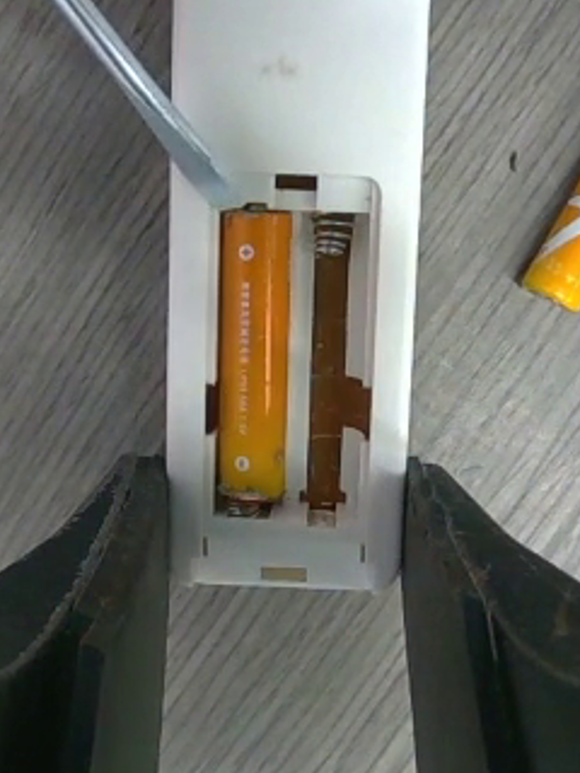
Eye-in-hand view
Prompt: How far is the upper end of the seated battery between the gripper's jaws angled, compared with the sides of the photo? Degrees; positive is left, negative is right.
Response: -2

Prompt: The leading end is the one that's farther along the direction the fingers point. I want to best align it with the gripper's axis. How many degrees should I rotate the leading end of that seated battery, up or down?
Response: turn it down by 50°

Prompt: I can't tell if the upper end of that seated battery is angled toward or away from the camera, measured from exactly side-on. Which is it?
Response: toward

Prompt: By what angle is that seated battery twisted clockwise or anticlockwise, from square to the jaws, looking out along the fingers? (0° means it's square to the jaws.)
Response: clockwise by 3°

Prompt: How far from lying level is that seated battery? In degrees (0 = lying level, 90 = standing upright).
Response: 2°

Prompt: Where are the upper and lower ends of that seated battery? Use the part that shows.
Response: (261, 209) and (249, 513)

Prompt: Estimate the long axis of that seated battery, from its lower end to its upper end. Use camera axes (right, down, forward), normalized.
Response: (0.04, -0.98, -0.20)

